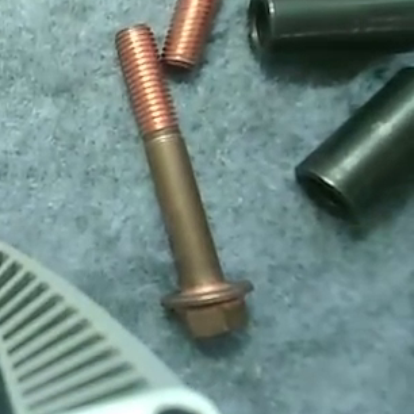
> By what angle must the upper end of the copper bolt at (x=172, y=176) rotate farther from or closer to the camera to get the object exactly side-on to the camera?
Turn it 5° closer to the camera
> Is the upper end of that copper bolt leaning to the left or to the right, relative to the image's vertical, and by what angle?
15° to the left
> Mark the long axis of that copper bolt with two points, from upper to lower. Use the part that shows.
(x=131, y=27) and (x=217, y=335)
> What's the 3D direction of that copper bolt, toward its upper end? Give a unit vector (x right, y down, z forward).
[-0.24, -0.97, 0.03]
